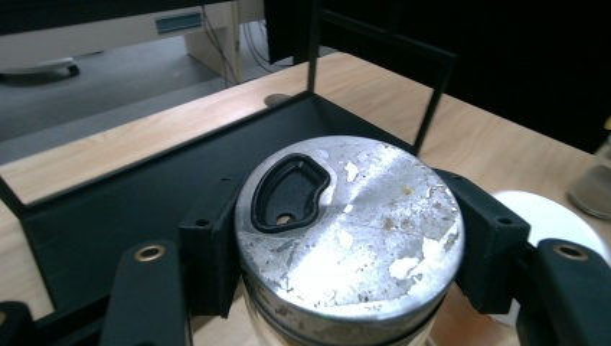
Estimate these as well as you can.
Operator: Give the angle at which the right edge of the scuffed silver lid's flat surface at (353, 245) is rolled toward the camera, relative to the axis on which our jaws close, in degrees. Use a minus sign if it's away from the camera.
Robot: 2
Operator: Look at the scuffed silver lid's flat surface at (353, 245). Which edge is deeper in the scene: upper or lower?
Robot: the upper edge
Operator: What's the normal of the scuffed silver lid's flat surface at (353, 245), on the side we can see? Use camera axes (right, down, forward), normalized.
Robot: x=-0.04, y=-0.70, z=-0.71
